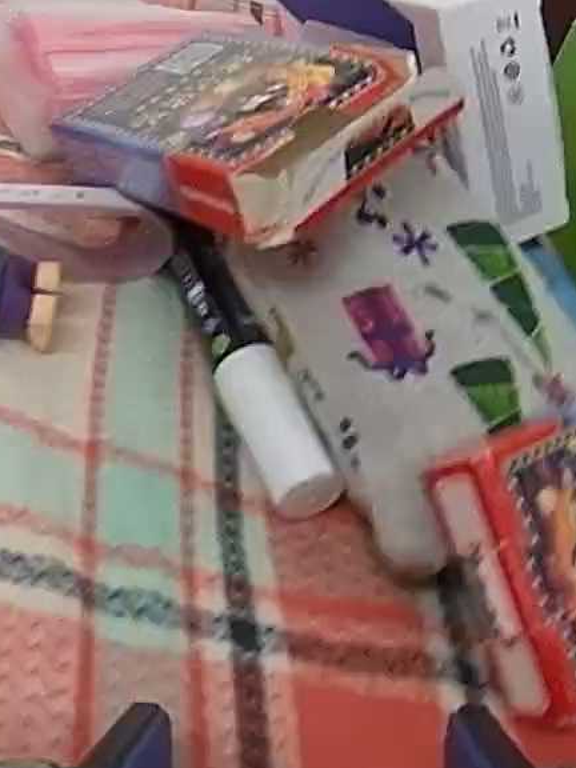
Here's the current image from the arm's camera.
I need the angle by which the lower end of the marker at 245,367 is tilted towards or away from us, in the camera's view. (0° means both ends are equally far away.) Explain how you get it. Ends: lower 316,513; upper 174,221
Axis, upper to lower (right, down, forward): [0.36, 0.70, -0.62]
Result: towards us by 42 degrees
